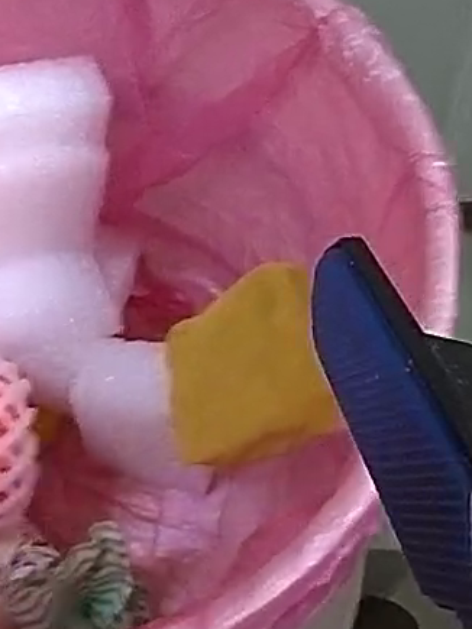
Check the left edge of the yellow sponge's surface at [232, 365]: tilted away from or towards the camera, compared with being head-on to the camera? Away
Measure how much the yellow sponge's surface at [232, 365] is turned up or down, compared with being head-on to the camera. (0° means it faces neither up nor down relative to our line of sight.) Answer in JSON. {"direction": "down", "degrees": 4}
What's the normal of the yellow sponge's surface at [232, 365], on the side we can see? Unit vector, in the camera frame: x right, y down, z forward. (-0.80, 0.02, -0.60)
